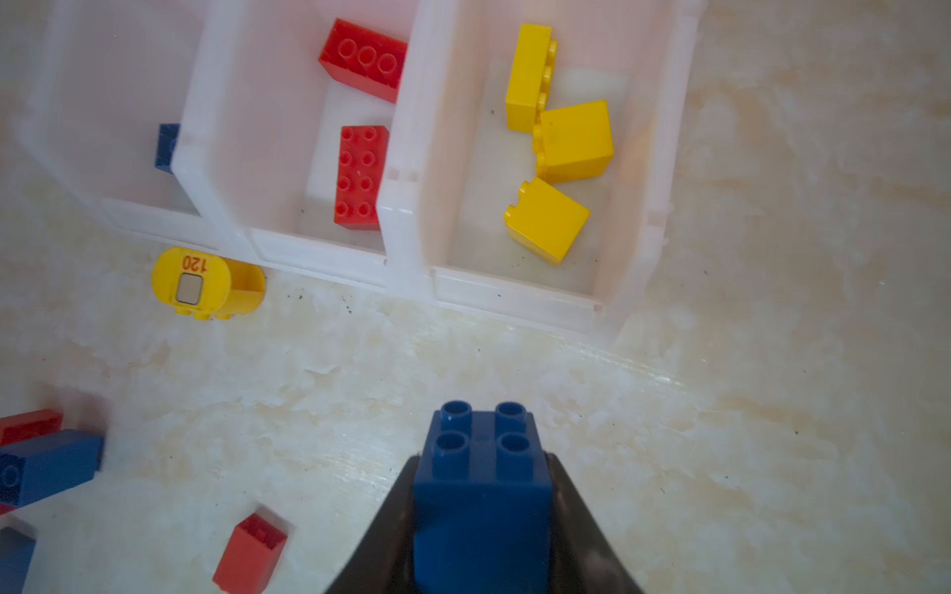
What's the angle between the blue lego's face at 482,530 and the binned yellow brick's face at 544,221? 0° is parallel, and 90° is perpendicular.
11 degrees

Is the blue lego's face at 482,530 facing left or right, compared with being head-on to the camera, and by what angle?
left by 1 degree

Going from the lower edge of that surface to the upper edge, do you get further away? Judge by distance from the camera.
no

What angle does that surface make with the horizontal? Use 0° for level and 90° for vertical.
13 degrees

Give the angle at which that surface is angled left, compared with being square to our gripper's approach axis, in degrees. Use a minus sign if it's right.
2

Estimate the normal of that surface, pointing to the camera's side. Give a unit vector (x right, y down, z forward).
x=-0.03, y=0.14, z=-0.99

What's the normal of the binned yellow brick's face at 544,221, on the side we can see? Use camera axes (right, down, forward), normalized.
x=-0.13, y=-0.03, z=-0.99

